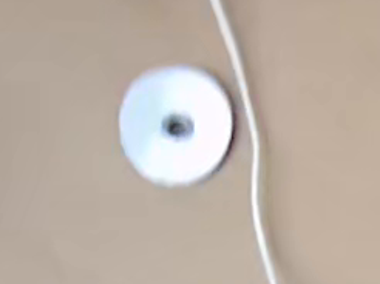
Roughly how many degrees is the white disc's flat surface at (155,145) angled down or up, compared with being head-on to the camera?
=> 21 degrees up
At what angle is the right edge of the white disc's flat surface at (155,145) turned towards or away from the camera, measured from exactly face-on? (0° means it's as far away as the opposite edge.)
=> 36 degrees towards
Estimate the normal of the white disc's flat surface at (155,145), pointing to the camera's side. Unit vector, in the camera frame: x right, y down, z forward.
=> (-0.54, -0.30, -0.79)
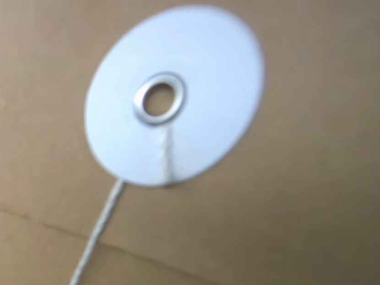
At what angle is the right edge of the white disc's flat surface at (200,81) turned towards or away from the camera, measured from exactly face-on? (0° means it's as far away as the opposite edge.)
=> 2 degrees towards
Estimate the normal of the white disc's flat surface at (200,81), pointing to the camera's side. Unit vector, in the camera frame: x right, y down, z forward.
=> (-0.03, -0.03, -1.00)
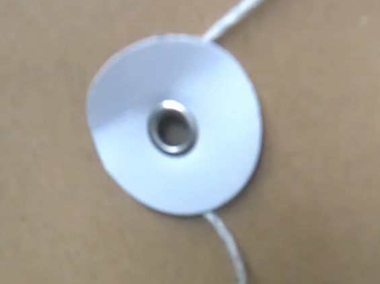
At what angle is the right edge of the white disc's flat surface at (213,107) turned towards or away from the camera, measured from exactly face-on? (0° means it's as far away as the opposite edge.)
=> 13 degrees towards
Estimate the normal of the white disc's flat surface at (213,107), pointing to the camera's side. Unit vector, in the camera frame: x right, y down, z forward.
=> (-0.28, 0.16, -0.95)
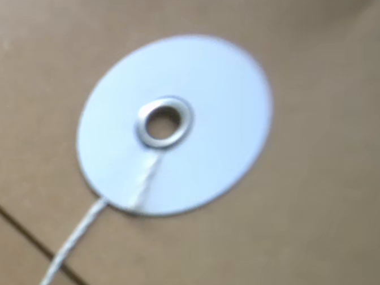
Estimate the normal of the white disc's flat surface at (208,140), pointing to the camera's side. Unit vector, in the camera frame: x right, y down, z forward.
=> (0.07, -0.15, -0.99)
